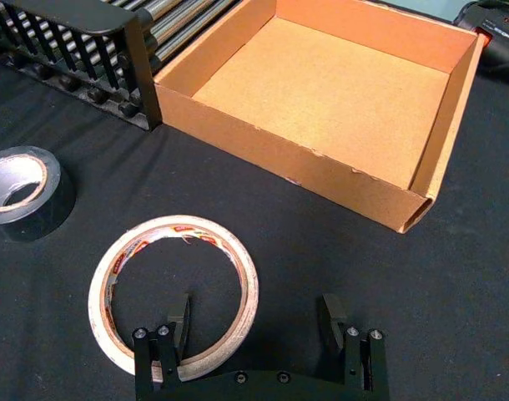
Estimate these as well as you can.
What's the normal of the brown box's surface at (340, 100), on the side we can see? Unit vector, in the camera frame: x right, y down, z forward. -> (0.05, -0.55, -0.83)
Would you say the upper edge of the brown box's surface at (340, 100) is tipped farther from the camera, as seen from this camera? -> Yep.
